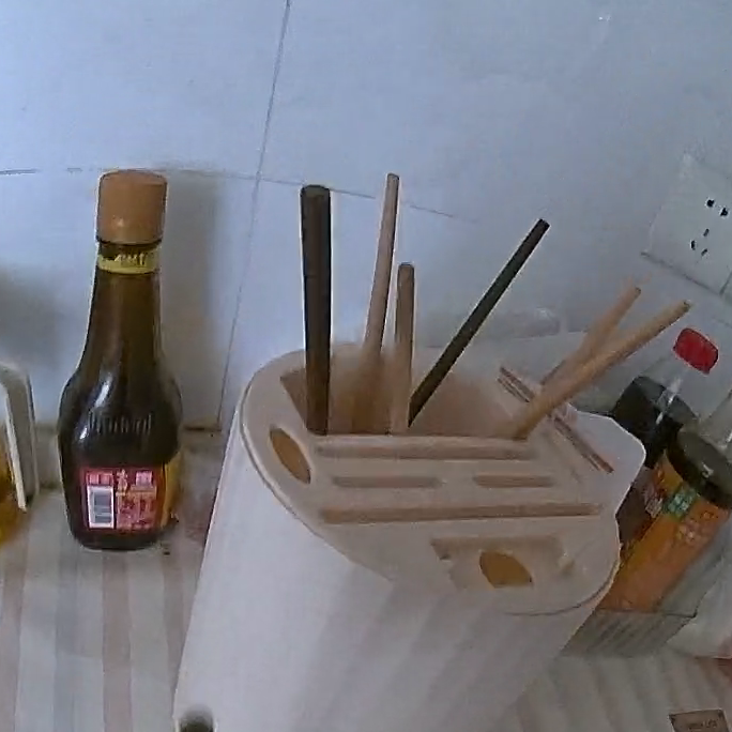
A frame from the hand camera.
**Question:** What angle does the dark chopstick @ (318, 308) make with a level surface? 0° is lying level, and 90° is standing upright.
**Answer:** 74°

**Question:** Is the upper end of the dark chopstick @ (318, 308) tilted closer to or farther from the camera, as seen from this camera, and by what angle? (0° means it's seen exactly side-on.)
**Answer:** 36° closer

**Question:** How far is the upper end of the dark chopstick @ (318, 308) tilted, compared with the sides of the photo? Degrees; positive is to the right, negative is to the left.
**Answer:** -1

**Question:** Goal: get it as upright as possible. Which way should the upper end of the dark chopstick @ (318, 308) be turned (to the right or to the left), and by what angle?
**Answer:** turn it 11° right

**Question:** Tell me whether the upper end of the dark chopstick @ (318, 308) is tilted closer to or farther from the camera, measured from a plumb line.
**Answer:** closer

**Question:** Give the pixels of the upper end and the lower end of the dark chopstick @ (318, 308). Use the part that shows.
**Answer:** (315, 184) and (317, 433)

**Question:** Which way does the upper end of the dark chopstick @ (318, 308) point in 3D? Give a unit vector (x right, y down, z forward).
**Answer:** [0.07, -0.77, -0.64]

